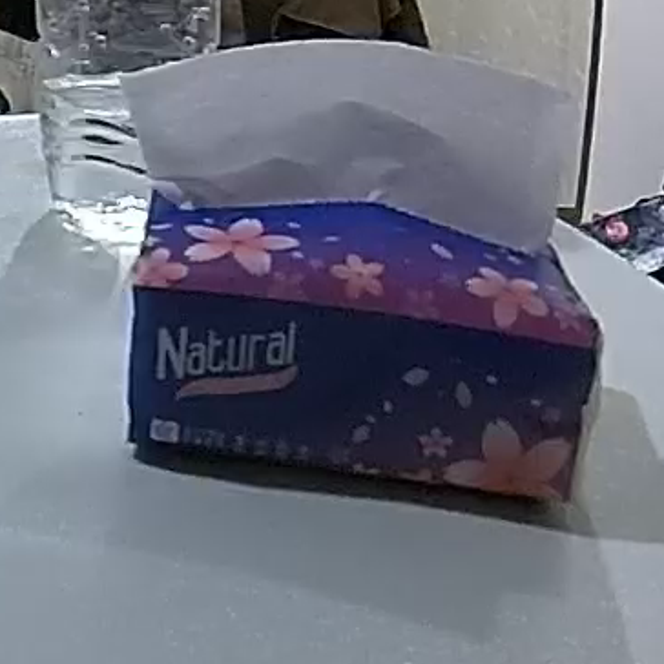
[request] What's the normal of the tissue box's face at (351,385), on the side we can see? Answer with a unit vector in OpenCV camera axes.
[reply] x=0.01, y=0.36, z=-0.93
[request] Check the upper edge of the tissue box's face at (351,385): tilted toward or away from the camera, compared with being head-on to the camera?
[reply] toward the camera
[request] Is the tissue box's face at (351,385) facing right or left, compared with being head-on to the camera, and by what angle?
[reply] 1 degree right
